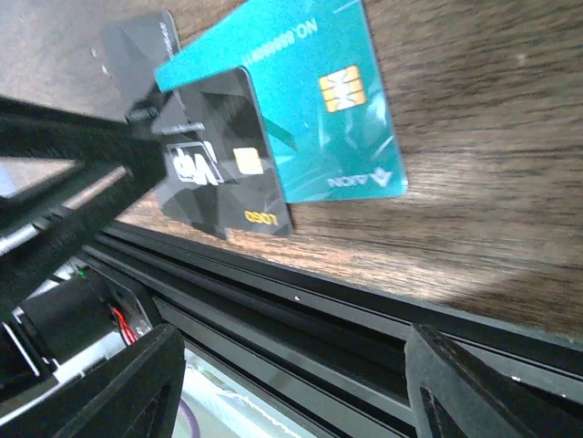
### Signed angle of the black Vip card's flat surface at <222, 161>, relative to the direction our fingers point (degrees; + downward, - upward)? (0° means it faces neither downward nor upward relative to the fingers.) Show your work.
Normal (right, down, forward): (-0.65, 0.44, -0.62)
Fingers: (0.01, -0.42, 0.91)
Result: 10

